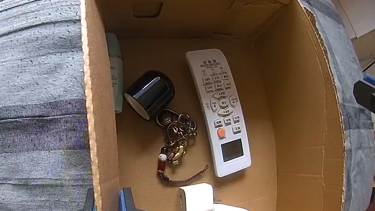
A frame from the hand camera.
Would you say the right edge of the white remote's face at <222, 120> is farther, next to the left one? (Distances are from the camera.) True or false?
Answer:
true
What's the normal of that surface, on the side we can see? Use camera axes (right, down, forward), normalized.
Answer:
[0.35, -0.16, -0.92]
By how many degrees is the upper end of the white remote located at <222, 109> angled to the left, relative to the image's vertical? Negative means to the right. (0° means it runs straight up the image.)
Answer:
16
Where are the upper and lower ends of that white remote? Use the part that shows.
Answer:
<201, 47> and <236, 174>
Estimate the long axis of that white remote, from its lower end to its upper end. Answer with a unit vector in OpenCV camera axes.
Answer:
[-0.28, -0.96, 0.05]
